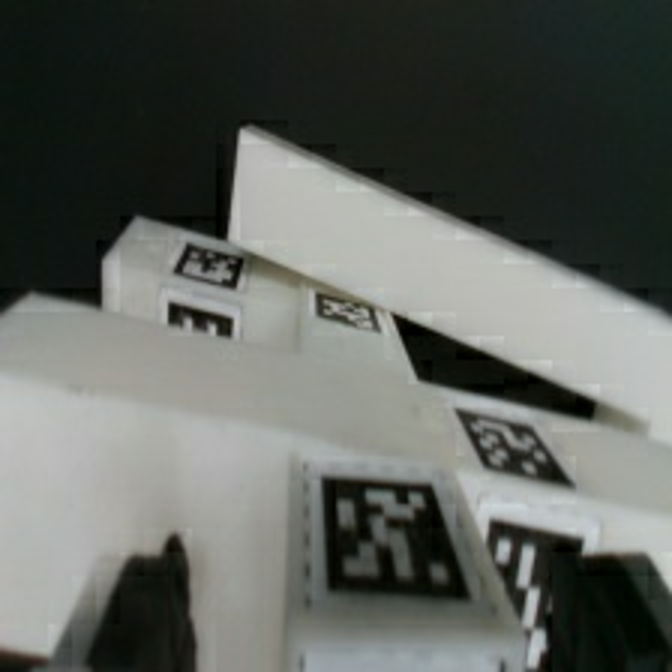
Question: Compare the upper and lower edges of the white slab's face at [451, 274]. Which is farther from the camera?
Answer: the lower edge

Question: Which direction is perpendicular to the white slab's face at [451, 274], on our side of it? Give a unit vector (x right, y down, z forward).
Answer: x=0.03, y=0.29, z=-0.96

